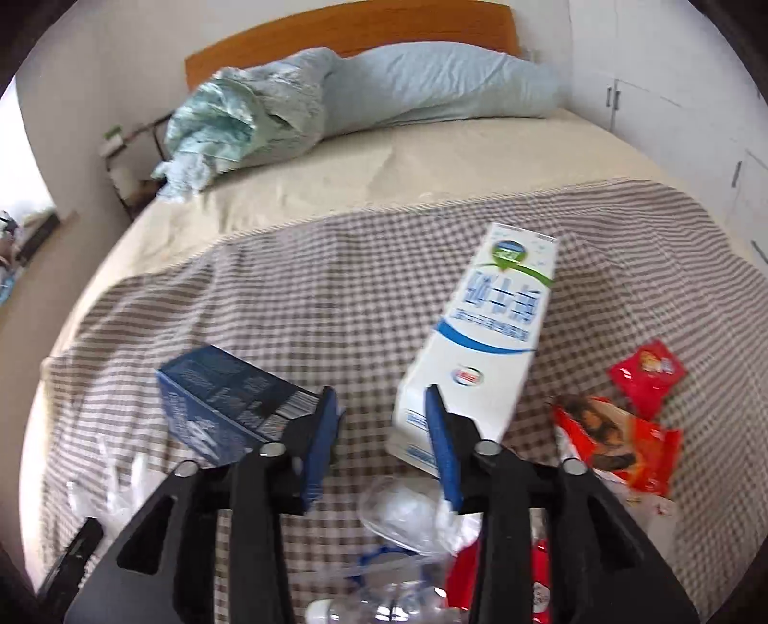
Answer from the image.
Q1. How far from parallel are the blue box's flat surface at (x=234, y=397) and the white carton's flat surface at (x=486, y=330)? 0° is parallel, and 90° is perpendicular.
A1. 29°

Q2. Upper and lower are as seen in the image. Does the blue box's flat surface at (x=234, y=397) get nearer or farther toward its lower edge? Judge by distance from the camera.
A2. nearer

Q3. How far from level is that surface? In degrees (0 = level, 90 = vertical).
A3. 28°

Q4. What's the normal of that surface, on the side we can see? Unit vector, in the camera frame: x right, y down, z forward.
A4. (0.14, -0.88, -0.45)

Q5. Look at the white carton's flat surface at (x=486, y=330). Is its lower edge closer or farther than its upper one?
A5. closer

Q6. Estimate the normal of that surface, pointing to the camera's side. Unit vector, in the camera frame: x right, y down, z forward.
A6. (-0.19, -0.63, -0.75)

